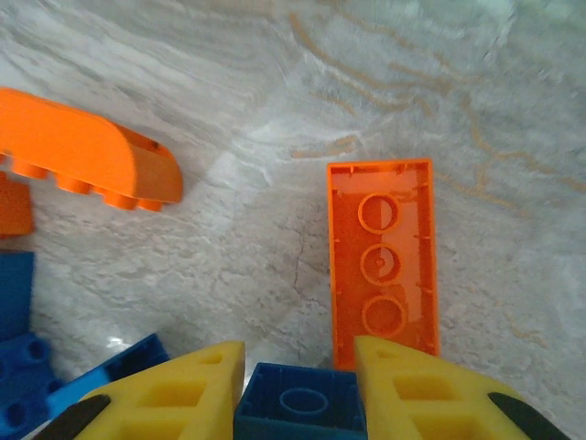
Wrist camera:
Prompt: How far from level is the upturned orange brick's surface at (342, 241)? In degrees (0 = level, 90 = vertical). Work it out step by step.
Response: Normal (right, down, forward): x=-0.08, y=-0.08, z=-0.99
Up: x=-0.11, y=-0.02, z=-0.99
Result: 4°

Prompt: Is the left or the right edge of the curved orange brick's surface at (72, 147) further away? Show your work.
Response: Normal (right, down, forward): x=-0.13, y=0.02, z=-0.99
Result: the left edge

